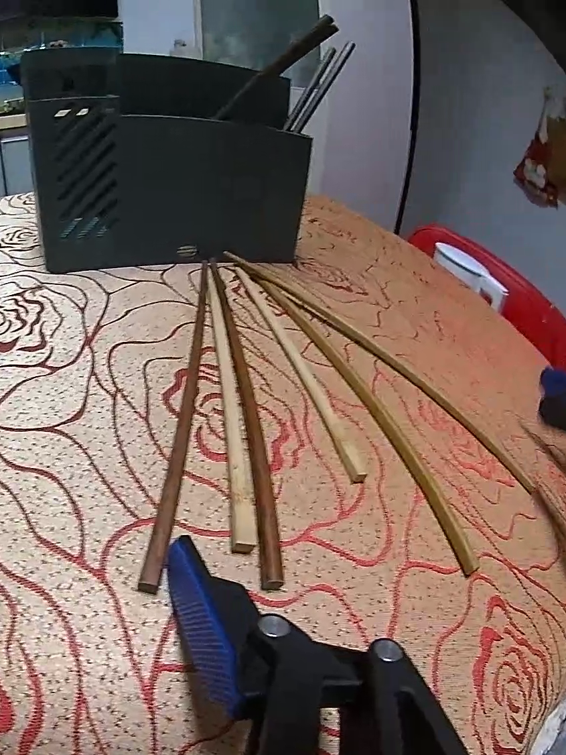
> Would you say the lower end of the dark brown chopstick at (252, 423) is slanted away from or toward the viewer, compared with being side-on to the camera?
Toward.
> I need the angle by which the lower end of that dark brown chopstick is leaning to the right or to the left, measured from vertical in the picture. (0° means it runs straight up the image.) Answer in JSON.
{"direction": "right", "degrees": 11}
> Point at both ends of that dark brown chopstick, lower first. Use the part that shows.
(273, 590) and (211, 260)
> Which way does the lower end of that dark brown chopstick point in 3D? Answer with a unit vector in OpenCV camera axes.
[0.20, 0.60, -0.77]
